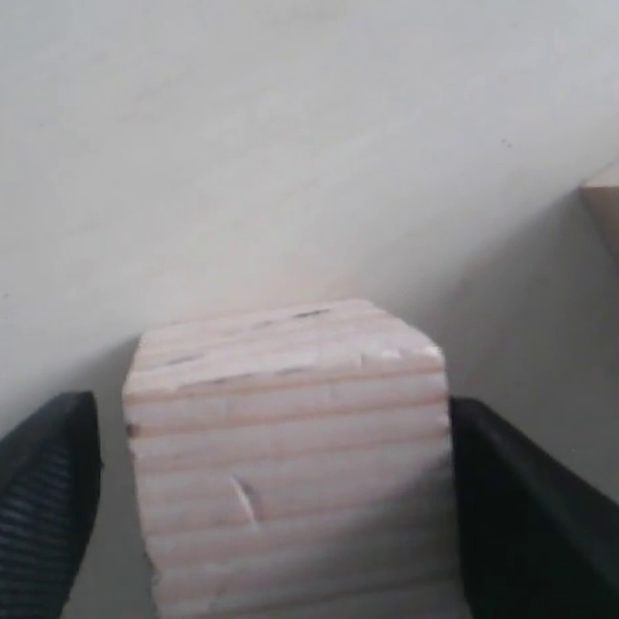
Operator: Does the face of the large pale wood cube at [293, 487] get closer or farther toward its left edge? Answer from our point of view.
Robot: Closer.
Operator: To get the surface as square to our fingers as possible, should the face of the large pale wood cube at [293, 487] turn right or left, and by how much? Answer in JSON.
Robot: {"turn": "left", "degrees": 7}
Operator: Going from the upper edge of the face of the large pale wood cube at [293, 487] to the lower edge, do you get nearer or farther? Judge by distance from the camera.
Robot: Farther.
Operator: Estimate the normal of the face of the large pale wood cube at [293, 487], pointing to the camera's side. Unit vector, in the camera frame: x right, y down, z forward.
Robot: (0.18, 0.17, -0.97)
